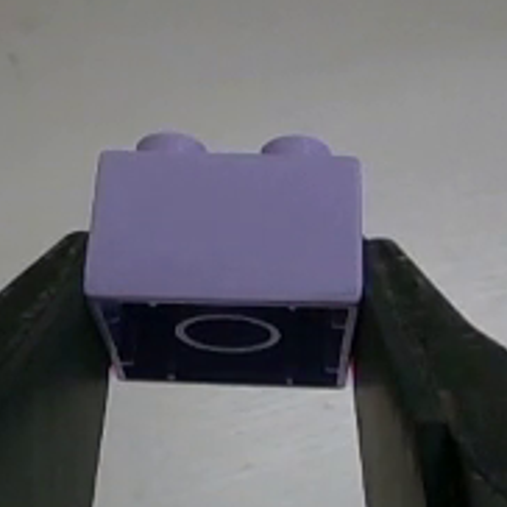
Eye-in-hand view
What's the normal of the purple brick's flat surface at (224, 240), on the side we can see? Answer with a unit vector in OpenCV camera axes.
[-0.03, -0.40, -0.92]
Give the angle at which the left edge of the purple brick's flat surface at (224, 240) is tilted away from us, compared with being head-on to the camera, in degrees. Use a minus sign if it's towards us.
3
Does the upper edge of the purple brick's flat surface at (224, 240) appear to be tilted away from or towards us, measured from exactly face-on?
Away
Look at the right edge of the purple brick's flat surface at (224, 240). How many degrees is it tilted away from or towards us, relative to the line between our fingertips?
1° towards
